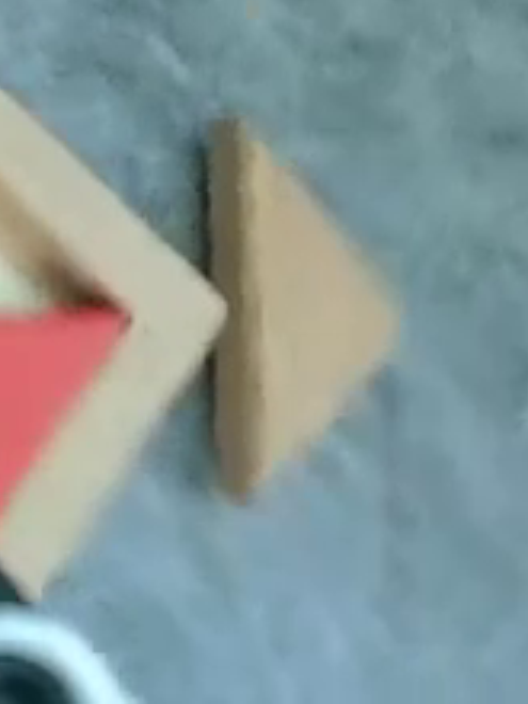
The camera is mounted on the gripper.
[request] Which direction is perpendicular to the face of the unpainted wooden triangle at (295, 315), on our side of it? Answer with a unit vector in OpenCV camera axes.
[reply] (0.62, -0.01, -0.78)
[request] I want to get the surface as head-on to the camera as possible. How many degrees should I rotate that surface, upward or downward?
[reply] Turn it 2 degrees downward.
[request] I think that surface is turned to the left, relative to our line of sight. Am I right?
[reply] No.
